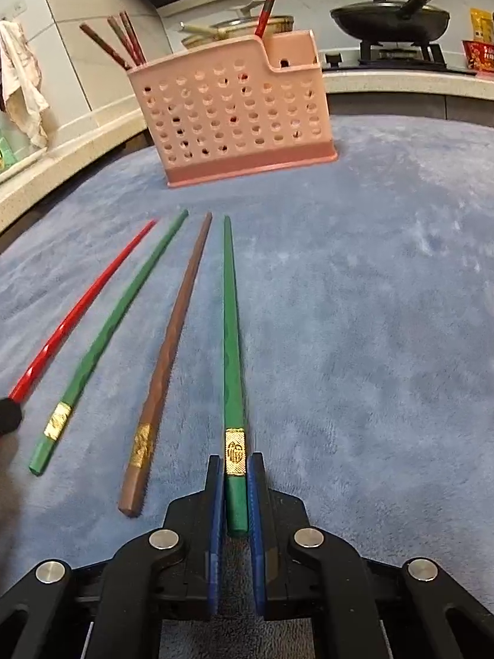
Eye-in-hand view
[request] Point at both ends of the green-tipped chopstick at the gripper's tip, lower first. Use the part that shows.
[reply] [239, 536] and [227, 215]
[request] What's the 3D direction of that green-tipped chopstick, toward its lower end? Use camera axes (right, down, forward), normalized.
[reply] (0.05, 0.62, -0.78)
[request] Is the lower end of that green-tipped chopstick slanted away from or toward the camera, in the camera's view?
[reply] toward
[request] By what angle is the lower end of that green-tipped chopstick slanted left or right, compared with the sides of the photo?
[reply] 2° right
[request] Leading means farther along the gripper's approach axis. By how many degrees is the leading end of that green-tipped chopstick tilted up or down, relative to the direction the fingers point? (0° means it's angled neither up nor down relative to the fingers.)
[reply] 31° up
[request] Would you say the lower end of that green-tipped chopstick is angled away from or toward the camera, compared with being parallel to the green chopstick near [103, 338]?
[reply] toward
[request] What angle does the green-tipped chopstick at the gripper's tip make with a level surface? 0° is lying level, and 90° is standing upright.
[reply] 4°
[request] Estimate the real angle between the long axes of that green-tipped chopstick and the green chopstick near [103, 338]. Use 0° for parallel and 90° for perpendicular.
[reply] 17°
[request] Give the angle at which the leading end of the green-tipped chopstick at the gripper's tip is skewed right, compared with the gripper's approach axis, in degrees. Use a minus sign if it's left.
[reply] -2
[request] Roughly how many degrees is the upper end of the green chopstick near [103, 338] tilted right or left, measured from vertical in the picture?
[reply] 30° right
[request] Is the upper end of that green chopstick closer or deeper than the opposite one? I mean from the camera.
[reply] deeper
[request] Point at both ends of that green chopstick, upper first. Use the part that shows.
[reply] [187, 210] and [33, 473]
